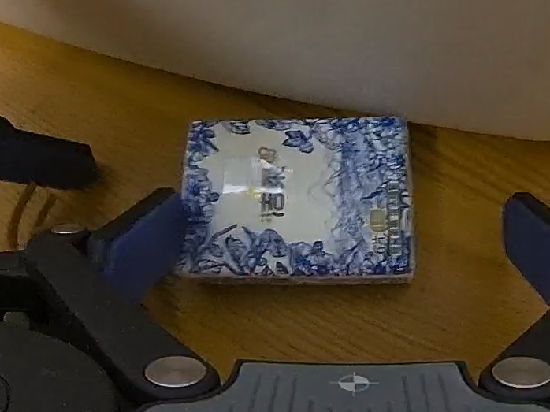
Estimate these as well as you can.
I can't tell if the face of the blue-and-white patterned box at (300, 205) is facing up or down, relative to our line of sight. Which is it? up
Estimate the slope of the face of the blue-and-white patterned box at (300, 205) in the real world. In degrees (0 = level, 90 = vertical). 6°
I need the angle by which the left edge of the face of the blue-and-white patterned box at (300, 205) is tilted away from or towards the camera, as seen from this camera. 7° away
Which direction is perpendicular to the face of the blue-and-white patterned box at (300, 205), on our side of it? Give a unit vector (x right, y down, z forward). x=-0.16, y=-0.24, z=-0.96
